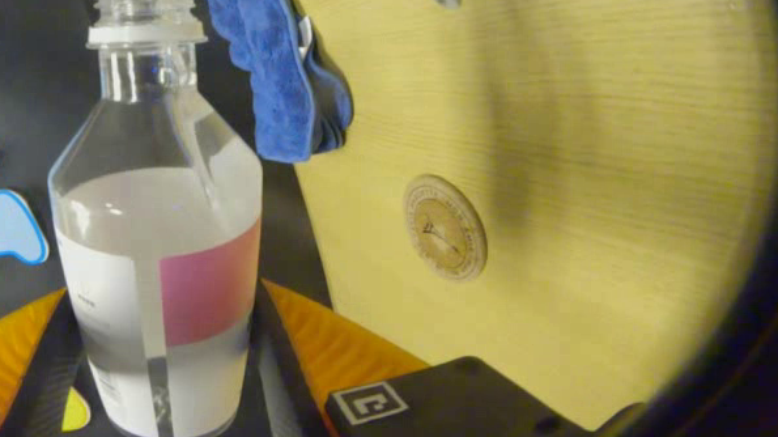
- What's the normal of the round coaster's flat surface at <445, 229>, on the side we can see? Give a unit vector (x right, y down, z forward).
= x=-0.79, y=0.44, z=-0.42
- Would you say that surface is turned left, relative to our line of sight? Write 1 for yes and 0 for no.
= 1
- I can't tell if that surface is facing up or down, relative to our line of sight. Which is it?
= Down.
